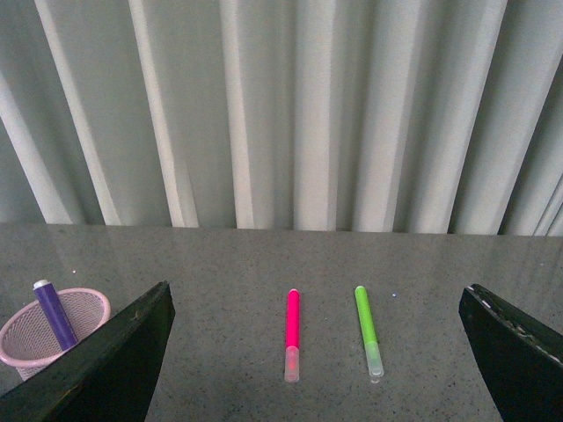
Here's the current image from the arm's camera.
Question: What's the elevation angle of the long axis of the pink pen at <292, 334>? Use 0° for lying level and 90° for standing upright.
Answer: 1 deg

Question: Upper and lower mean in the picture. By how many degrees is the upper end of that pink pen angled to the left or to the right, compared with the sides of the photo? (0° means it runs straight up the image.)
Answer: 1 deg right

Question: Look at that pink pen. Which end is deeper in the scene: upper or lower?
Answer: upper

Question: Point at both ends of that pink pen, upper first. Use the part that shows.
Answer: <293, 289> and <291, 382>

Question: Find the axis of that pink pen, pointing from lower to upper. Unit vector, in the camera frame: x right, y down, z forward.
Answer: (0.04, -0.48, 0.87)

